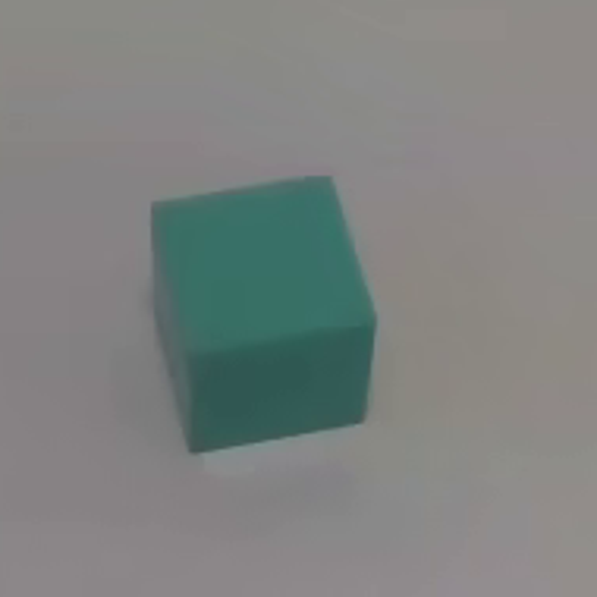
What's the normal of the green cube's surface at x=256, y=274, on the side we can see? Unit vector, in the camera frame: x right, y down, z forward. (0.03, -0.57, -0.82)
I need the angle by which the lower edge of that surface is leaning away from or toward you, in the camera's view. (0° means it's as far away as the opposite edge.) toward me by 36 deg
